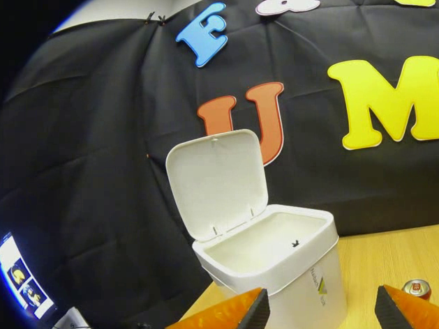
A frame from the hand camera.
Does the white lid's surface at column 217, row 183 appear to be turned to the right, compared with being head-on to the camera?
yes
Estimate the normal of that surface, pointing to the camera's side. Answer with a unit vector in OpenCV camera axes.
x=0.50, y=0.04, z=-0.87
